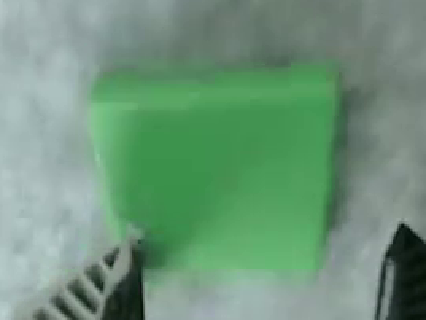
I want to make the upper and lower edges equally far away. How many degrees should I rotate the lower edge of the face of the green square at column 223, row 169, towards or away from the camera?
Turn it 35° towards the camera

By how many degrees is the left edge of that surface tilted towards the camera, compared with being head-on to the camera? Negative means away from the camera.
-2

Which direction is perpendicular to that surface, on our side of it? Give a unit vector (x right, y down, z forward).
[-0.03, 0.57, -0.82]

